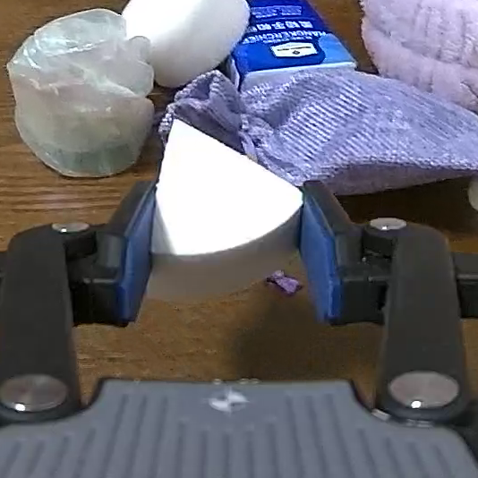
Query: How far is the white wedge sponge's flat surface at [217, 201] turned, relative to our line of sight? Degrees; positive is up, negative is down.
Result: 50
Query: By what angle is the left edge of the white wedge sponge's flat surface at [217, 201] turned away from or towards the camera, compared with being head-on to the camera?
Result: 2° away
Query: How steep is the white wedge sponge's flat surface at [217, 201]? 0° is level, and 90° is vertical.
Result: 3°
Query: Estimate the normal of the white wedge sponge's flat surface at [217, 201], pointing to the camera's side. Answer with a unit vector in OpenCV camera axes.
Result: (0.00, -0.73, -0.69)
